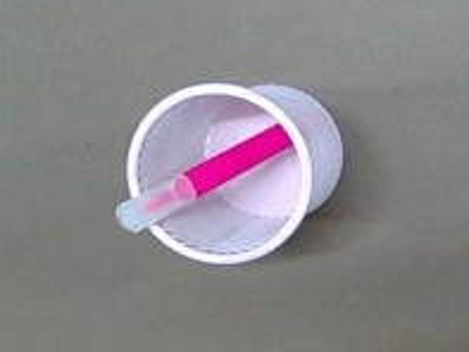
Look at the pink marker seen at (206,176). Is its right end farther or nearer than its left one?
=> farther
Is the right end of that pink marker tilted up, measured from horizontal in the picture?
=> yes
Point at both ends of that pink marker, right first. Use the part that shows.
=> (287,133) and (119,223)
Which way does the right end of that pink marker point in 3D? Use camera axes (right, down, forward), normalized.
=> x=0.79, y=-0.45, z=0.41
